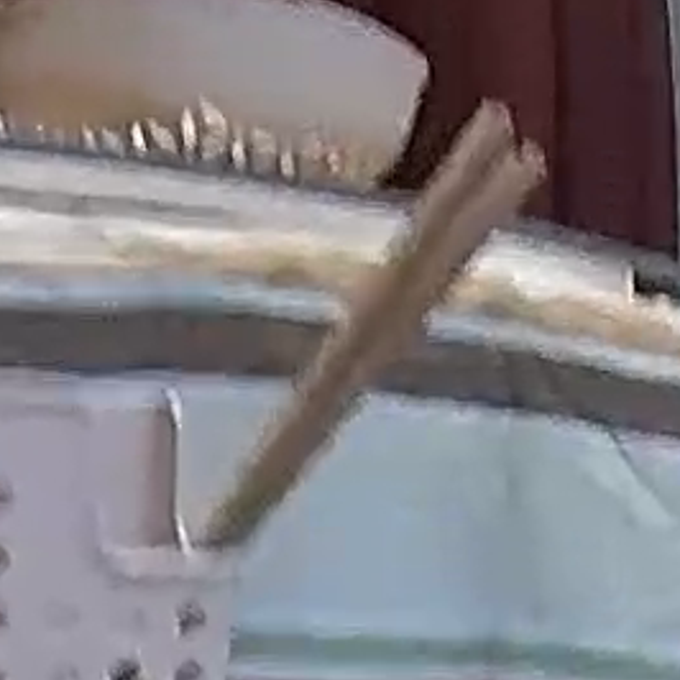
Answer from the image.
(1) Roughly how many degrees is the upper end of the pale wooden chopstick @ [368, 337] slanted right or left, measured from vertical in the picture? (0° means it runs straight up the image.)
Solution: 36 degrees right
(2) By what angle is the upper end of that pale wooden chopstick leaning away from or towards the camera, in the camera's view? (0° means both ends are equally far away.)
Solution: 4 degrees away
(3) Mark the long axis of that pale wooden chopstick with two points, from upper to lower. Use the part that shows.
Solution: [524, 123] and [209, 554]
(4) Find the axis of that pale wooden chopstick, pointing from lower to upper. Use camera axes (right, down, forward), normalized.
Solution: [0.59, -0.81, 0.05]
